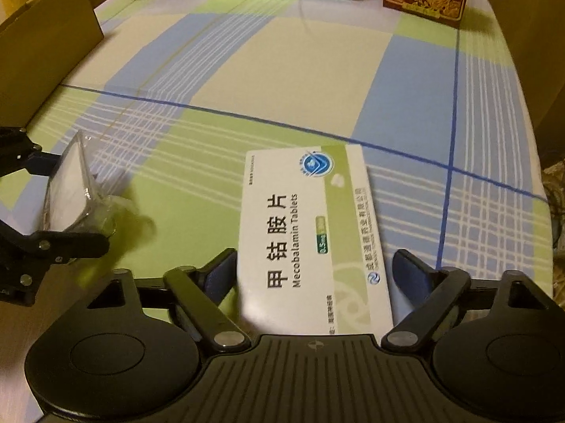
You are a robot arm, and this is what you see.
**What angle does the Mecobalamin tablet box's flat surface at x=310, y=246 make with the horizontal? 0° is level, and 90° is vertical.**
2 deg

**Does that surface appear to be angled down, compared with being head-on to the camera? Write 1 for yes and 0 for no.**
0

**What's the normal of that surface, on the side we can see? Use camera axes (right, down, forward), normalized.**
[-0.12, -0.47, -0.87]

